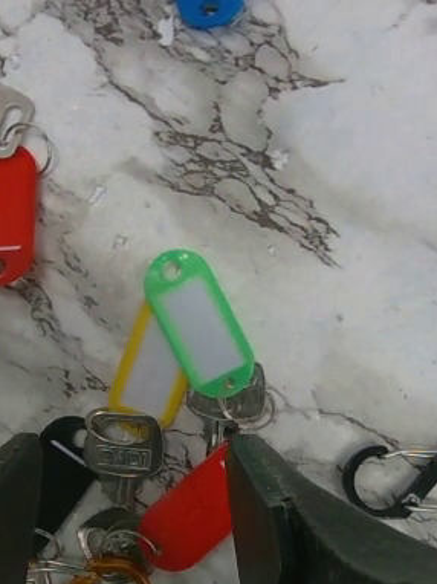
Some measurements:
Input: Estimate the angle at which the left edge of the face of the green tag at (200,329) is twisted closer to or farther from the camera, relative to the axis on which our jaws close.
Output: 4° farther from the camera.
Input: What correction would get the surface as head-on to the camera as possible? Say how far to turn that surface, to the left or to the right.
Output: Turn it 1° to the left.
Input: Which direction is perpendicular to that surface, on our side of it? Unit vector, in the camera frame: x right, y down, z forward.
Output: [0.04, -0.03, -1.00]
